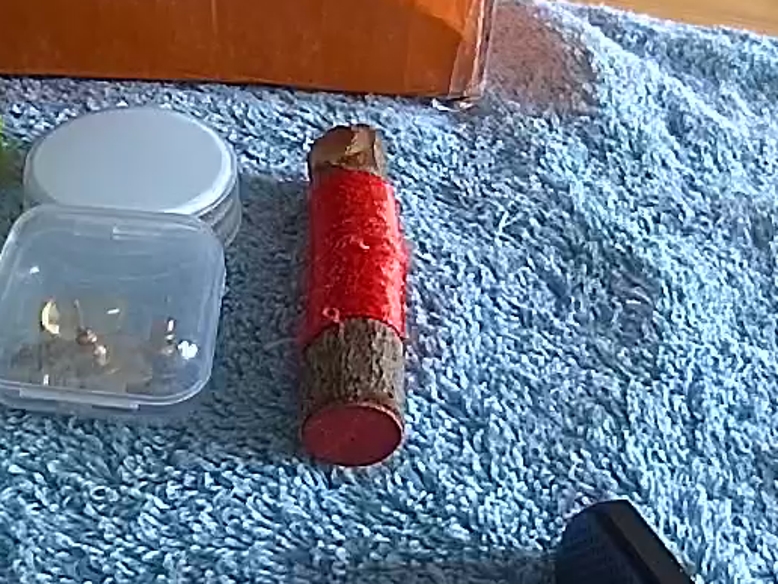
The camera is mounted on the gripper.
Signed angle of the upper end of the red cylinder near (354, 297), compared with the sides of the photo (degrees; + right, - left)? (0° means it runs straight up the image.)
0
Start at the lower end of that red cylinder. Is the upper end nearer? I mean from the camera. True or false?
false
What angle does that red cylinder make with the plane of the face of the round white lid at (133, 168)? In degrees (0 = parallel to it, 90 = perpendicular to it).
1 degree
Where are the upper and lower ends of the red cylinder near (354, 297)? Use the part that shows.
(351, 126) and (352, 468)
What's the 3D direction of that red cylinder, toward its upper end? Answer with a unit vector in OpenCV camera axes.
(-0.03, -0.66, 0.75)
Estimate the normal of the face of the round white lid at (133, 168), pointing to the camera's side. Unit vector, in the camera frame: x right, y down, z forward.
(0.16, -0.76, -0.63)
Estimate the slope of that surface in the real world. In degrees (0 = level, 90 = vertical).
1 degree
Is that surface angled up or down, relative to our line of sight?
up
